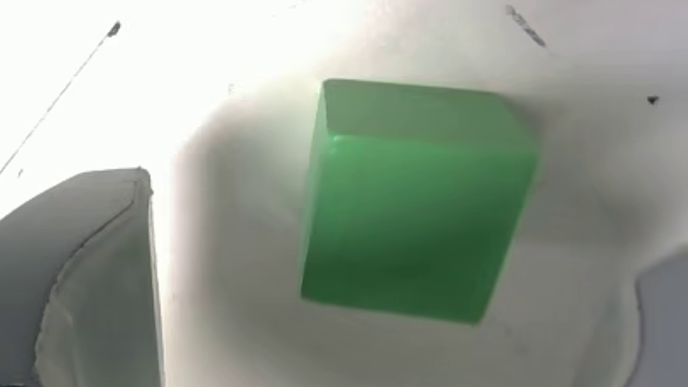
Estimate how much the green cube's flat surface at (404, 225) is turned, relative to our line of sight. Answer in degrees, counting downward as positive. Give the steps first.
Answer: Normal (right, down, forward): x=0.07, y=0.34, z=-0.94
Result: 23
